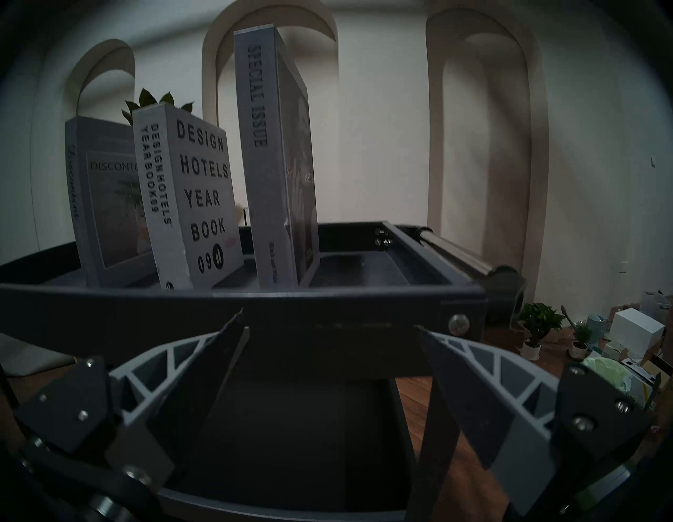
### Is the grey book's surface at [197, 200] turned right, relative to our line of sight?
Yes

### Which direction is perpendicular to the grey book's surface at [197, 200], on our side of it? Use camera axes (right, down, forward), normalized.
(1.00, -0.05, -0.06)

